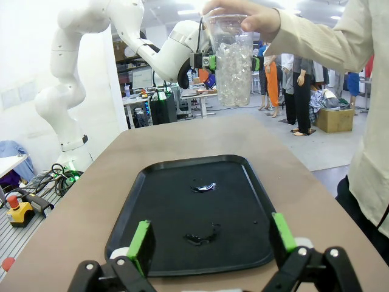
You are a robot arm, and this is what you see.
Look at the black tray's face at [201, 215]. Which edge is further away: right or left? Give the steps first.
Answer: Normal (right, down, forward): x=-0.15, y=-0.92, z=-0.35
Result: left
